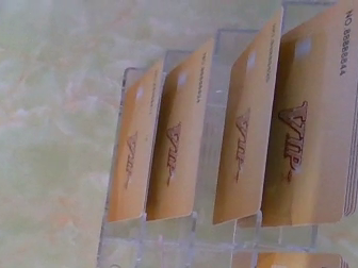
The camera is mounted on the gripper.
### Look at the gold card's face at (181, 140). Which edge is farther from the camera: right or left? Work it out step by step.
Normal (right, down, forward): [-0.85, -0.30, -0.44]
Result: left

